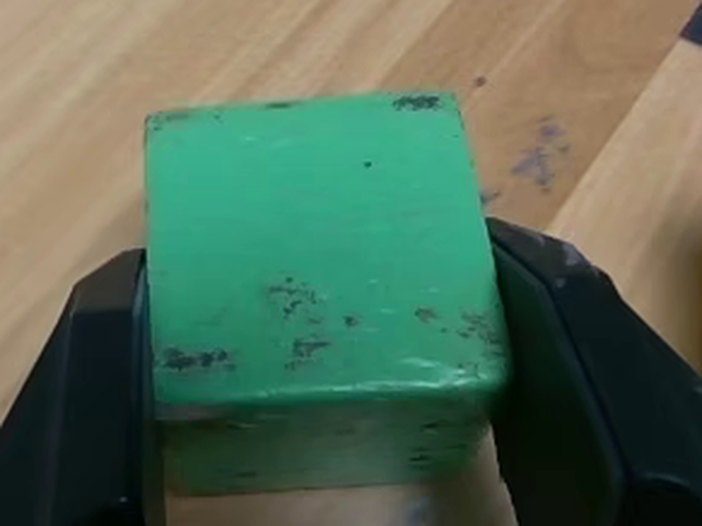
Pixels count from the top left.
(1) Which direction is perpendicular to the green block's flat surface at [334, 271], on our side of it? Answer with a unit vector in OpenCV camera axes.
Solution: x=0.06, y=-0.47, z=-0.88
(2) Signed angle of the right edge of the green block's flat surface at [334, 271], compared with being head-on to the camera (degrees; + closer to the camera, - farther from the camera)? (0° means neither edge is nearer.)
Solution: -3
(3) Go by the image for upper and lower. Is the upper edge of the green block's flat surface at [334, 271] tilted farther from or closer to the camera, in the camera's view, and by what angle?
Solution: 28 degrees farther.
